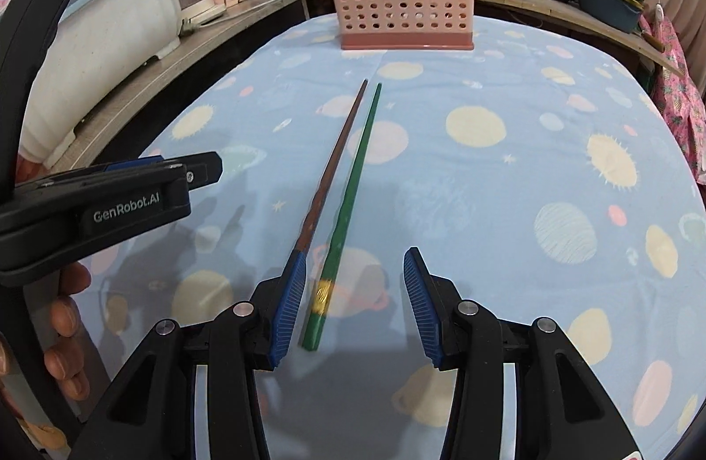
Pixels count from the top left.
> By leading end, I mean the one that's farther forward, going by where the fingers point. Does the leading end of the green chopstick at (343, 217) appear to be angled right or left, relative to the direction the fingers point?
right
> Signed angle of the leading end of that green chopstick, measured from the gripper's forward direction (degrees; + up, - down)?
37
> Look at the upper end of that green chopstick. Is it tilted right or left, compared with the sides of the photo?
right
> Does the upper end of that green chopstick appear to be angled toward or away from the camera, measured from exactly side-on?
away from the camera
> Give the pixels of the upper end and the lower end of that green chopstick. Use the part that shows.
(380, 83) and (308, 350)
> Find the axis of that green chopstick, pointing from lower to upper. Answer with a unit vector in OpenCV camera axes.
(0.20, -0.85, 0.49)
